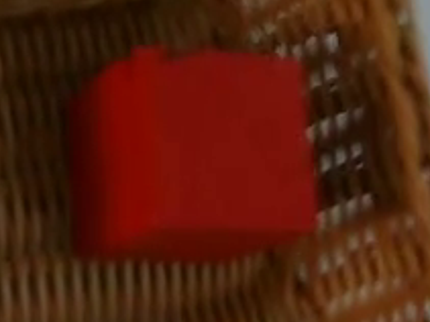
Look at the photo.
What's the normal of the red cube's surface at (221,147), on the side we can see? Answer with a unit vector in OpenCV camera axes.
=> [0.47, -0.19, -0.86]
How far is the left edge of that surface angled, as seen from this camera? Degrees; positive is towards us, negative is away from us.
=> 29
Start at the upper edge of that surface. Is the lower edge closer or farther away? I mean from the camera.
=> Closer
